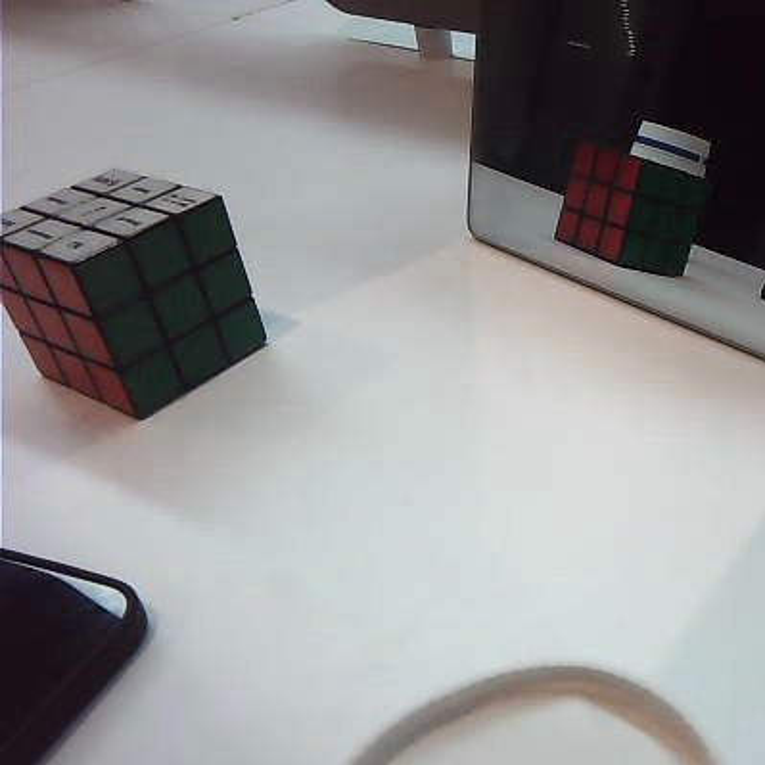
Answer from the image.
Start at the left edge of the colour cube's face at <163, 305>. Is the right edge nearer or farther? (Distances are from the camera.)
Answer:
Farther
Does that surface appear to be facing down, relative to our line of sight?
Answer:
Yes
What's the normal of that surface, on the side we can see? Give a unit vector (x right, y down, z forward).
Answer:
x=0.72, y=0.25, z=-0.65
